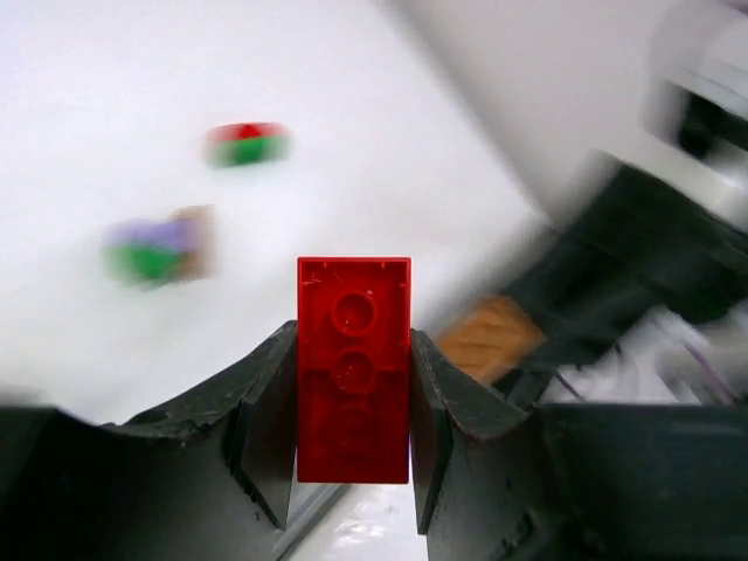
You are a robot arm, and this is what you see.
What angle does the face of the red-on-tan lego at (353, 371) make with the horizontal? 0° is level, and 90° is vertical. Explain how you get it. Normal (right, down, forward): (-0.01, -0.08, -1.00)
Up: (0.49, -0.37, -0.79)
Result: 36 deg
